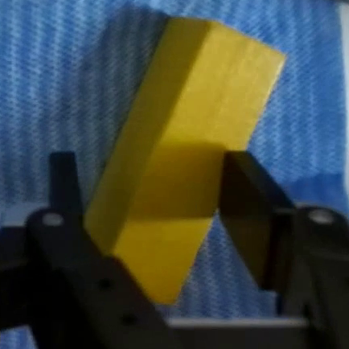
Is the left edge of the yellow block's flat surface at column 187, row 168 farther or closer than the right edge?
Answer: Closer
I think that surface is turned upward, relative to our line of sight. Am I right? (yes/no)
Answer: No
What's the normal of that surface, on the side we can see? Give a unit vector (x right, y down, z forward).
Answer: (0.39, 0.28, -0.88)
